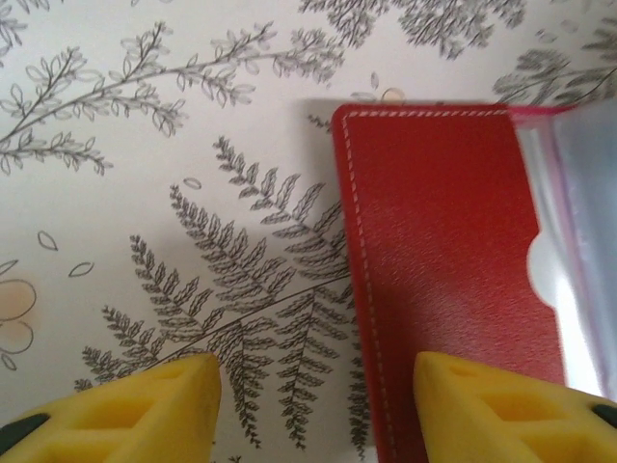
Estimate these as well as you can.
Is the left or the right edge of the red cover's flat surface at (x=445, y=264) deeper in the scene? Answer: right
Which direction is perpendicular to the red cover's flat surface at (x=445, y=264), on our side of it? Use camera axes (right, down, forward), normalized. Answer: x=0.10, y=-0.16, z=-0.98
